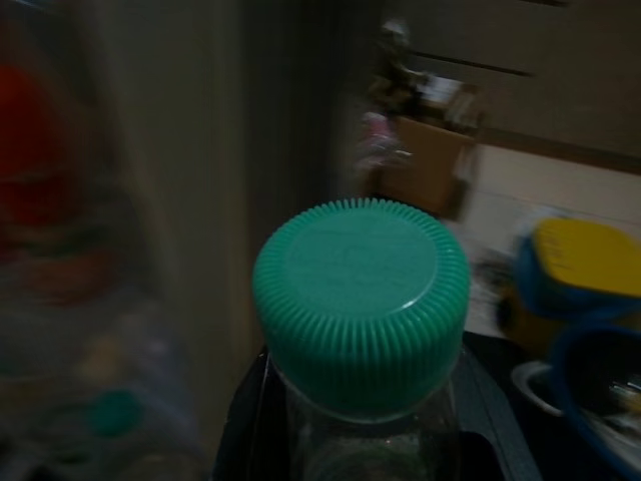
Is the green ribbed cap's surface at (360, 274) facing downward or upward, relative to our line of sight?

up

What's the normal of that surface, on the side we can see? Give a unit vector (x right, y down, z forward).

[-0.07, -0.69, -0.72]

